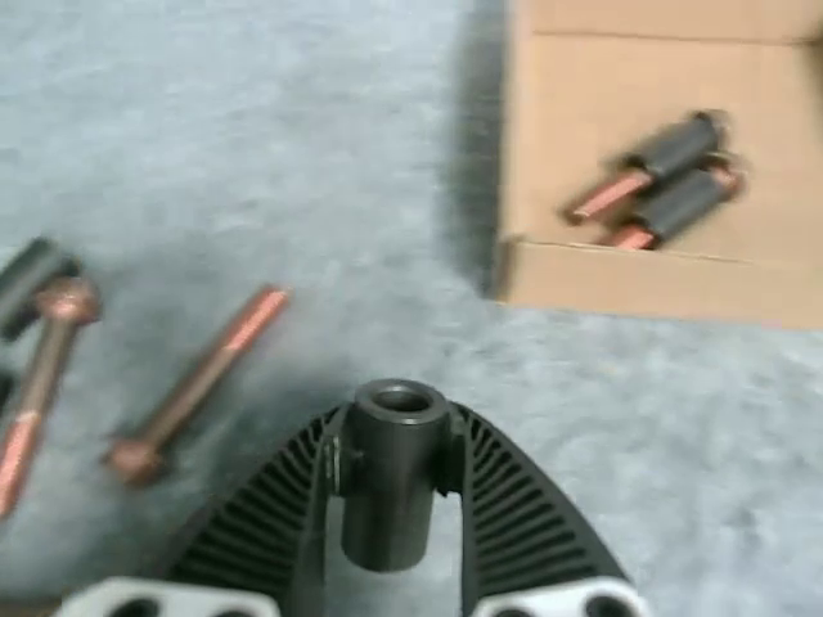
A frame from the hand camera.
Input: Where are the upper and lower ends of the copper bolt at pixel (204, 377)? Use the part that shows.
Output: (277, 287) and (120, 479)
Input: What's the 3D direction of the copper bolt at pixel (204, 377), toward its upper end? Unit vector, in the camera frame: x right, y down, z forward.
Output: x=0.47, y=-0.73, z=0.49
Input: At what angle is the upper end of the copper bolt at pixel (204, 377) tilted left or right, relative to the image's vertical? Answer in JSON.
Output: {"direction": "right", "degrees": 39}
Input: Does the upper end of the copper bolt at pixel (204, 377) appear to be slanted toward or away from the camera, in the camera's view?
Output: away
